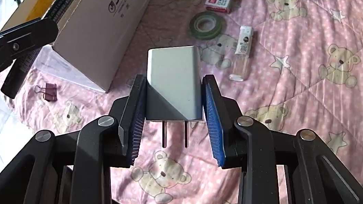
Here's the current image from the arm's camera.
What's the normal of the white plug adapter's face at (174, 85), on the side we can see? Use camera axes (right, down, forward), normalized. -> x=-0.13, y=-0.12, z=-0.98
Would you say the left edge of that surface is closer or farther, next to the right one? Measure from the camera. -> Farther.
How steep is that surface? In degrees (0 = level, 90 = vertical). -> 15°.
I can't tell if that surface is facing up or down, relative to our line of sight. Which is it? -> Up.
